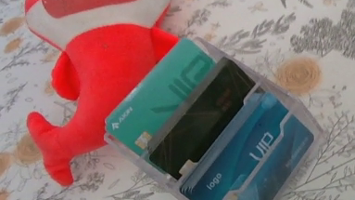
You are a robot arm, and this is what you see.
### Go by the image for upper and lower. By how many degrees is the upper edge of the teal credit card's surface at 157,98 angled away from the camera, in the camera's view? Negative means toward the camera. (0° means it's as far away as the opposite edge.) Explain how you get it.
Normal (right, down, forward): x=0.09, y=-0.10, z=-0.99
Result: 6

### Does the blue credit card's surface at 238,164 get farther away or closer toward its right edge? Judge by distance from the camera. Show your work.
Normal (right, down, forward): x=0.20, y=0.01, z=-0.98
Result: Farther away.

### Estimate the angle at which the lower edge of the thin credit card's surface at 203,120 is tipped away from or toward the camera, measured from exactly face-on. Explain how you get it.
Normal (right, down, forward): x=0.19, y=0.00, z=-0.98
Result: Away by 3 degrees.

